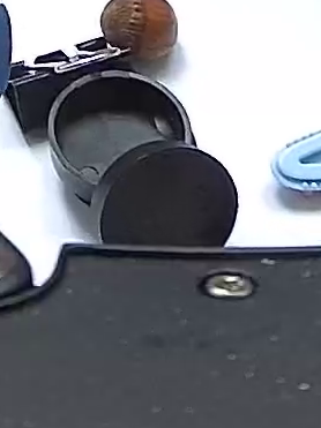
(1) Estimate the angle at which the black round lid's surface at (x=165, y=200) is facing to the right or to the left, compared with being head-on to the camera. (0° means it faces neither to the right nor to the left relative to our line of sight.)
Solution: Right by 23°
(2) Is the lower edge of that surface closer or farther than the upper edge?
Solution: Farther
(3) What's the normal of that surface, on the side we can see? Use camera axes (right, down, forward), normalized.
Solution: [0.36, 0.32, -0.87]
